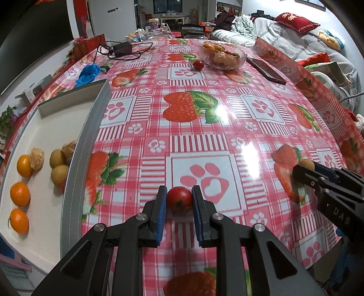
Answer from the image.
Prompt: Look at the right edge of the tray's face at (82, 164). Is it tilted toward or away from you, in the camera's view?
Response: Away.

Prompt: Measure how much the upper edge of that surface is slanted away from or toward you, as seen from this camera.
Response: Away by 5°.

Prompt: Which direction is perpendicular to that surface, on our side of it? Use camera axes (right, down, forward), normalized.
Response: (0.99, -0.05, 0.16)

